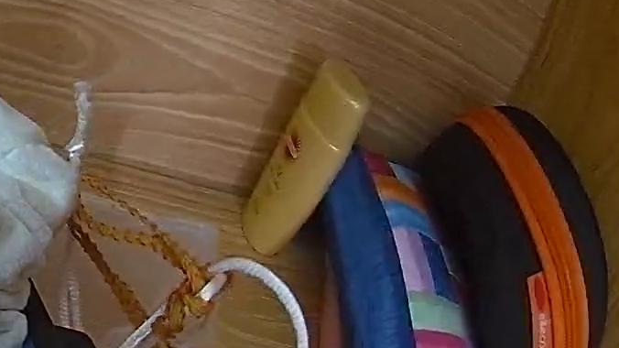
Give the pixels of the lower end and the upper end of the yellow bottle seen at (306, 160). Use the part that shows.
(253, 249) and (351, 68)

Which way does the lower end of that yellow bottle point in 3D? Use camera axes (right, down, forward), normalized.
x=-0.47, y=0.75, z=0.46

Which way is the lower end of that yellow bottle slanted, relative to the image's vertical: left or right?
Left

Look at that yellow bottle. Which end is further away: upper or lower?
The lower end

